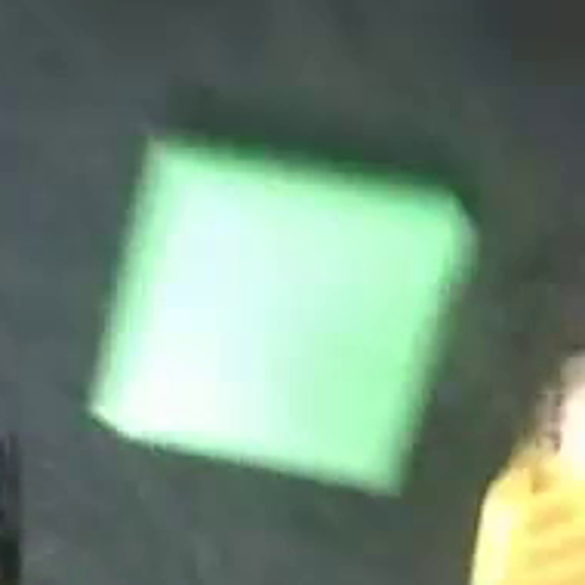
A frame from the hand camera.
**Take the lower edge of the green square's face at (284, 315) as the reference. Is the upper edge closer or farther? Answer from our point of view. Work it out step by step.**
Normal (right, down, forward): [0.06, 0.32, -0.95]
Result: Closer

